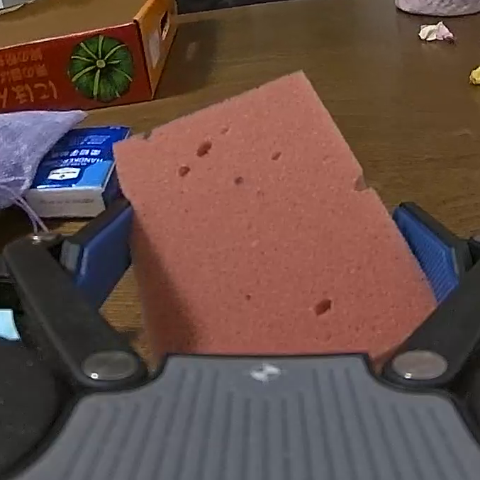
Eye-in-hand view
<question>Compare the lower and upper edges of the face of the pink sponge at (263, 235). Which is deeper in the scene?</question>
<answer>Upper</answer>
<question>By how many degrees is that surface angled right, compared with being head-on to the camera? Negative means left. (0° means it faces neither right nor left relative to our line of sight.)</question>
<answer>-14</answer>
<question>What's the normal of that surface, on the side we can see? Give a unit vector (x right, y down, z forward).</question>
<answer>x=-0.23, y=-0.51, z=-0.83</answer>
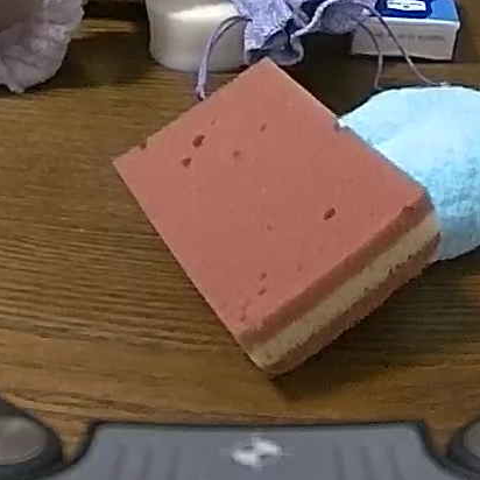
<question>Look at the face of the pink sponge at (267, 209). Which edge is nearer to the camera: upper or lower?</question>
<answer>Lower</answer>
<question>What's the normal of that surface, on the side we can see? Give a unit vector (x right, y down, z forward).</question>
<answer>x=-0.39, y=-0.58, z=-0.72</answer>
